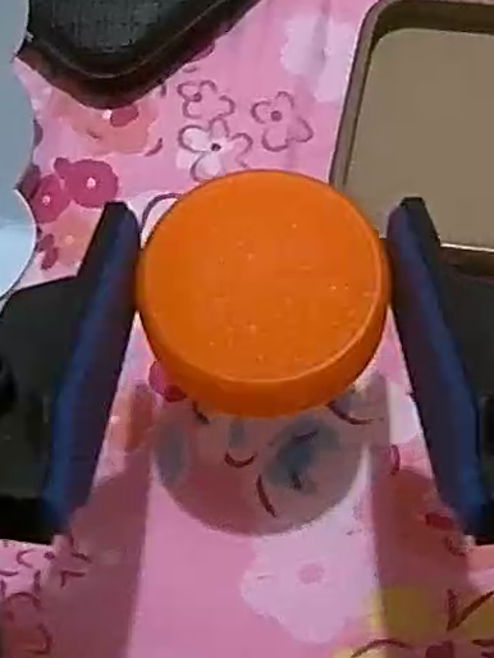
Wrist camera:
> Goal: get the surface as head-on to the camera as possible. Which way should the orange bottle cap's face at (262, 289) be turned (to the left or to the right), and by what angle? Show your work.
Normal (right, down, forward): (-0.03, -0.38, -0.93)
Result: Turn it 1° to the right.
